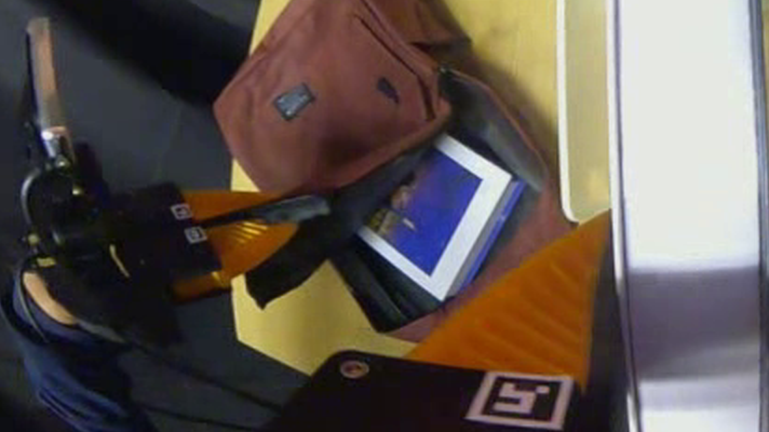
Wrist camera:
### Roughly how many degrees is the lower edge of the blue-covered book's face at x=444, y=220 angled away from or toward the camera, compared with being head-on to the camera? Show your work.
Normal (right, down, forward): (-0.65, 0.06, -0.76)
Result: 5° away

